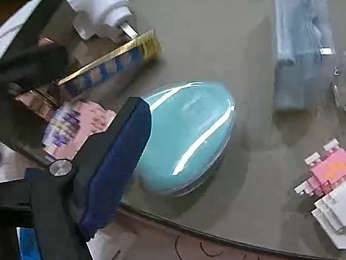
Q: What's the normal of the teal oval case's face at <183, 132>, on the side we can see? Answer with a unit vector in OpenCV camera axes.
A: (-0.22, -0.43, -0.88)
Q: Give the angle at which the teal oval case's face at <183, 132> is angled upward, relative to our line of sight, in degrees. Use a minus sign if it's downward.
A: 25
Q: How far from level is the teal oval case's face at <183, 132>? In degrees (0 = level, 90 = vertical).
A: 7°
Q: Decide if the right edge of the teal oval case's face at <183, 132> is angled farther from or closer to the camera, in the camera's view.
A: Closer to the camera
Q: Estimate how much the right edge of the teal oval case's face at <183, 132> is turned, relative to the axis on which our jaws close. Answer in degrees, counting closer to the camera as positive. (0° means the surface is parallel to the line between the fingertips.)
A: 2
